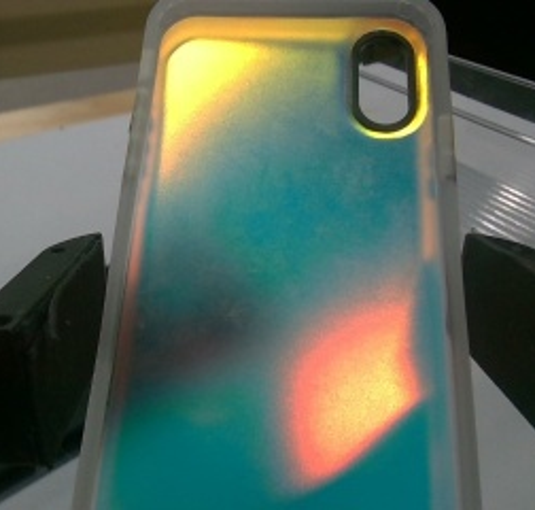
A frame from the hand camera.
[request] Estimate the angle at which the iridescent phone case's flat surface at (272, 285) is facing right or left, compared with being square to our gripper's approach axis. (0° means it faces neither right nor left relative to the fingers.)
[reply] left by 2°
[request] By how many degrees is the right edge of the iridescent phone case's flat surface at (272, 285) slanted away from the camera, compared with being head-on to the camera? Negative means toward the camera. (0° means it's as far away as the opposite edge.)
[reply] 3
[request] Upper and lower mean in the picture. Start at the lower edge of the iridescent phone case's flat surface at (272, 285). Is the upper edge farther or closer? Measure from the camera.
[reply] farther
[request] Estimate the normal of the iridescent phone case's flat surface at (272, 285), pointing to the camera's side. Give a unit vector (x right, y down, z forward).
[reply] x=0.04, y=-0.29, z=-0.96
